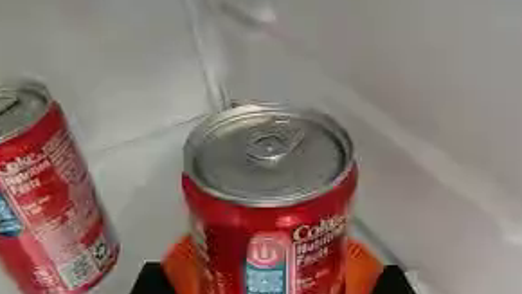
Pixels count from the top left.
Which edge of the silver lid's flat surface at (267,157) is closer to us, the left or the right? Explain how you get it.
Normal (right, down, forward): [-0.11, -0.79, -0.60]
Result: The right edge
